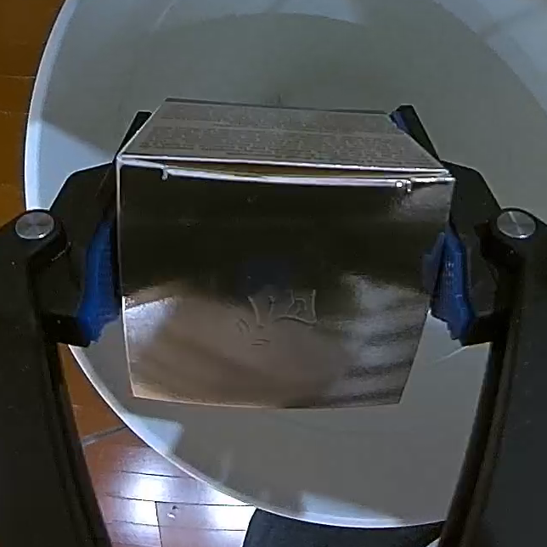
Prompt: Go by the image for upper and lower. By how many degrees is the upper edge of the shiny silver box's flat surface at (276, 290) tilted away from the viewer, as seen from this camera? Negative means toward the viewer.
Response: -32

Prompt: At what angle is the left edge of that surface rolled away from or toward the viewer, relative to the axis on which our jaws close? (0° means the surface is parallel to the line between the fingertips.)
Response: 1° toward the viewer

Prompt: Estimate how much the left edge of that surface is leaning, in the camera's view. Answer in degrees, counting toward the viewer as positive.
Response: 3

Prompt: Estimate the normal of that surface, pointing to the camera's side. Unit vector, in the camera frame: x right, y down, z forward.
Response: (0.04, 0.51, -0.86)

